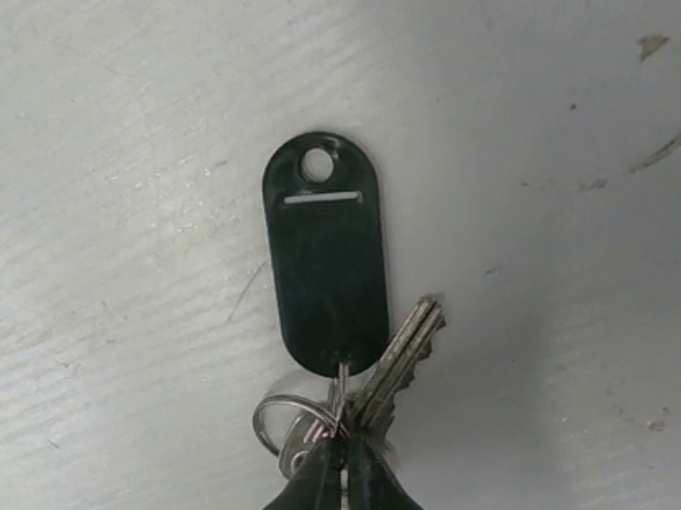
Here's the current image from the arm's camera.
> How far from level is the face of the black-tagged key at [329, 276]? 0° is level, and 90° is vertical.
1 degree
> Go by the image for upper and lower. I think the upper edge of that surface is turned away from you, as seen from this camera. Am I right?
no
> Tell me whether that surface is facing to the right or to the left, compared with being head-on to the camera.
to the left
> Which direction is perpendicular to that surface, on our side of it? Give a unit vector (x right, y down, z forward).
[-0.12, 0.25, -0.96]
